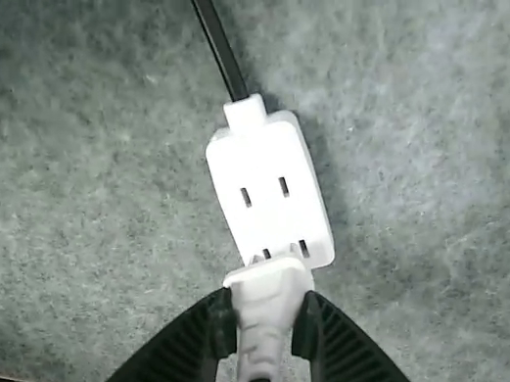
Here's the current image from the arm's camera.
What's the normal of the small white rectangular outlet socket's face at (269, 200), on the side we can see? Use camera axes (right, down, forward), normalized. (-0.08, 0.35, -0.93)
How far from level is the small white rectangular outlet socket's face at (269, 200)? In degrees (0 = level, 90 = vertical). 1 degree.
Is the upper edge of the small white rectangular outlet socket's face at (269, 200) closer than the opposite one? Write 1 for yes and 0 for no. 1
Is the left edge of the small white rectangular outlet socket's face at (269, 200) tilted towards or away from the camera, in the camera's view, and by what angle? 3 degrees away.
